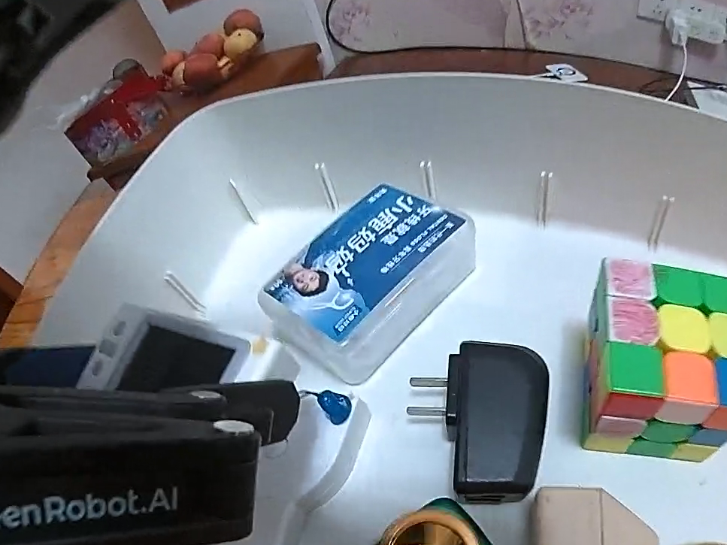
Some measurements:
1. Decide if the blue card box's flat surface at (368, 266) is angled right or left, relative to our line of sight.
left
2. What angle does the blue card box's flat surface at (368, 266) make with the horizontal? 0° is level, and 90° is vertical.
2°
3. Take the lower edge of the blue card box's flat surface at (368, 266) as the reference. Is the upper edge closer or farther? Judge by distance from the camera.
farther
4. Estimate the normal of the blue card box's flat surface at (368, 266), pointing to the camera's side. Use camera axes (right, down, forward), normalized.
x=-0.25, y=-0.62, z=-0.75
